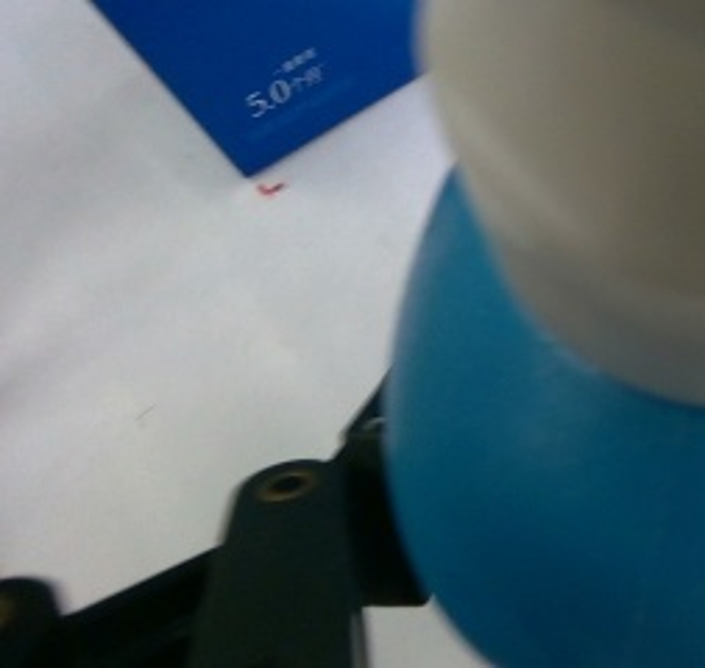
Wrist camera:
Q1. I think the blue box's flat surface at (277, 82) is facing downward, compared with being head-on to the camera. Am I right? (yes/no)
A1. yes

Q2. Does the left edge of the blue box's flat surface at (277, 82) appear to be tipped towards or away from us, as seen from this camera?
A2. towards

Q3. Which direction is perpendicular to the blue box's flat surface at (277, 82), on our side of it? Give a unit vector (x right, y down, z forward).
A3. [0.48, 0.69, -0.54]

